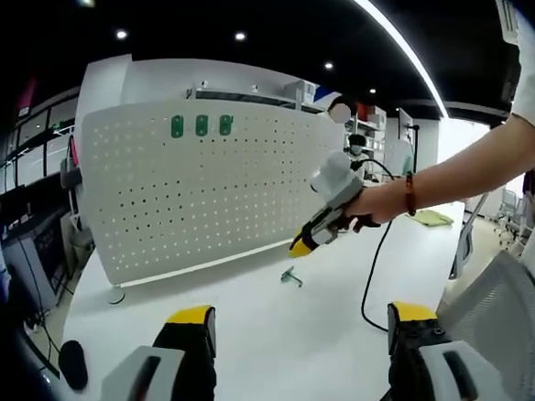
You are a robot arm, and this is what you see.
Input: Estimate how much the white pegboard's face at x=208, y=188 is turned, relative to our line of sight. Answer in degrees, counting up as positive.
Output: -8
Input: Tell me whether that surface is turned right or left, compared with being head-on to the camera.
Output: Right.
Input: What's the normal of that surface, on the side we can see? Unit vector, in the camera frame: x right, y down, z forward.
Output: [0.52, 0.20, -0.83]
